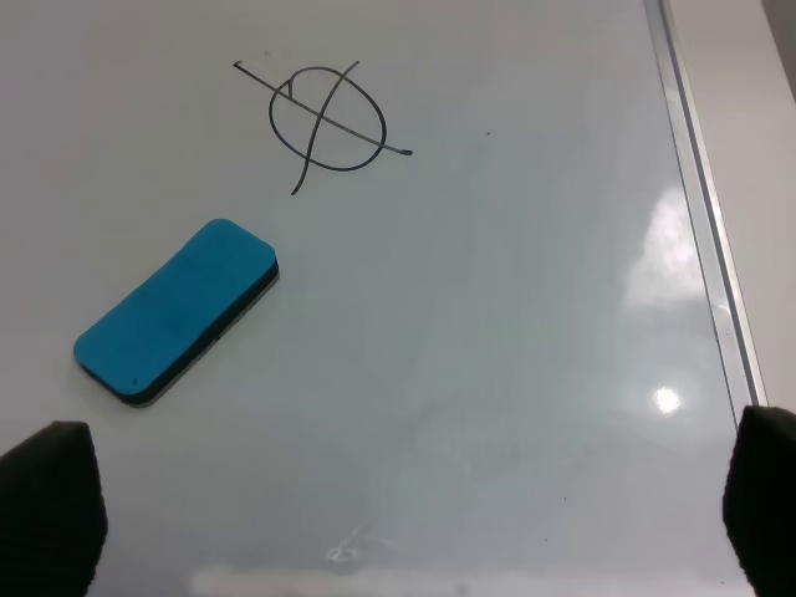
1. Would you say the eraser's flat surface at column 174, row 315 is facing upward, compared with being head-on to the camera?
Yep.
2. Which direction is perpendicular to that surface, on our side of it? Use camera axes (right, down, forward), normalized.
x=-0.02, y=-0.56, z=-0.83
